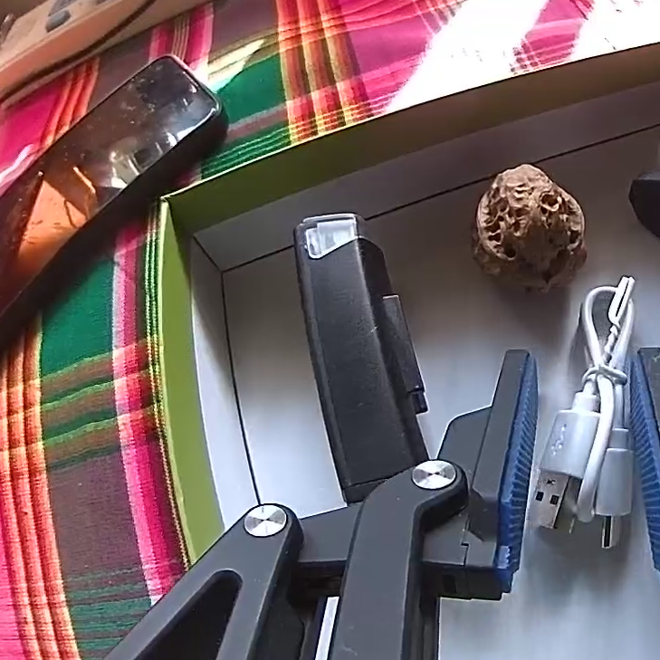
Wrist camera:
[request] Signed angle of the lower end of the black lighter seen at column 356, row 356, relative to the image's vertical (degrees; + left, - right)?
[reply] -11
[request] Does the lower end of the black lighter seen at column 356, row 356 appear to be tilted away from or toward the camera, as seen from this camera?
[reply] Toward.
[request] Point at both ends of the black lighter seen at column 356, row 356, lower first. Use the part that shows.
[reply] column 389, row 495 and column 334, row 215
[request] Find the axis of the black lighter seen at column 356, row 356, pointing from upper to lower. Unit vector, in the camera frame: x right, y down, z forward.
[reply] x=0.13, y=0.88, z=-0.46
